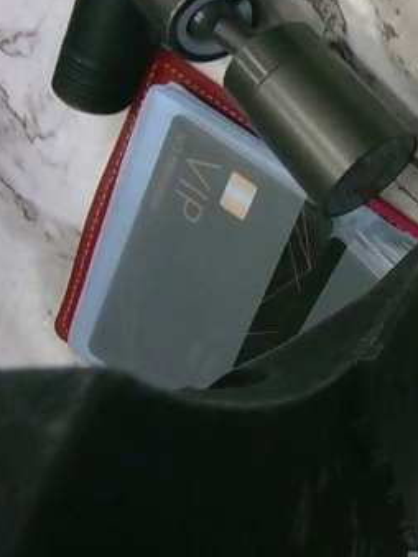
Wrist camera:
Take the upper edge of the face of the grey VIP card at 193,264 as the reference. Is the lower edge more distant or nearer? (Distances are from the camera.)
More distant
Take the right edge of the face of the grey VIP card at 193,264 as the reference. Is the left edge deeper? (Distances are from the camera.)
Yes
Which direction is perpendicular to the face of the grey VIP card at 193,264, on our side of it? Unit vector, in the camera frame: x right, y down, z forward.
(-0.67, 0.29, -0.69)
